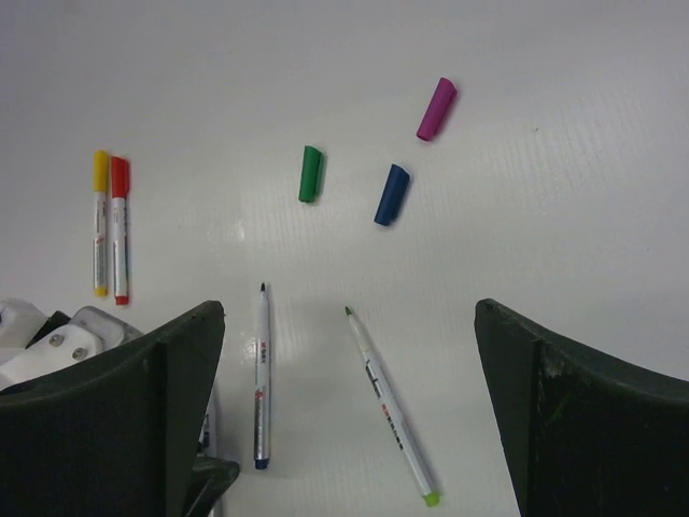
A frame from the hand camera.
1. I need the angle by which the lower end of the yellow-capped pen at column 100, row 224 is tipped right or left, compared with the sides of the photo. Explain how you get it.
Ends: lower column 99, row 296; upper column 101, row 150
Result: left by 1°
